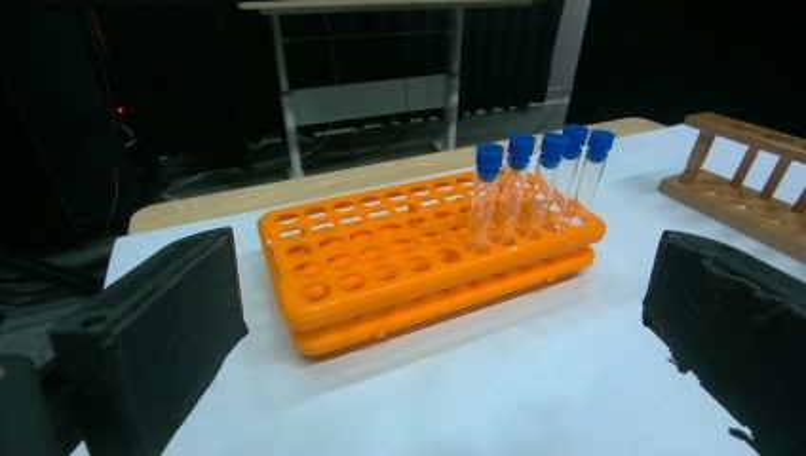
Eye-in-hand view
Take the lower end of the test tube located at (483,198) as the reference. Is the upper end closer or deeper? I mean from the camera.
Closer.
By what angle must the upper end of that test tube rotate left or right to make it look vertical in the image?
Turn it 8 degrees left.
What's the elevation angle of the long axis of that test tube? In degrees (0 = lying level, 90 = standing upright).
86 degrees.
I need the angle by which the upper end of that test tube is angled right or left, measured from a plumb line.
0 degrees.
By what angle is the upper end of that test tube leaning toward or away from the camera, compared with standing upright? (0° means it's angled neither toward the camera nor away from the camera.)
4 degrees toward.
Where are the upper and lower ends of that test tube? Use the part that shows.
(491,143) and (476,253)
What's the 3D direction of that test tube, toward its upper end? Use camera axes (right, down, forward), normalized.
(-0.01, -0.79, -0.62)
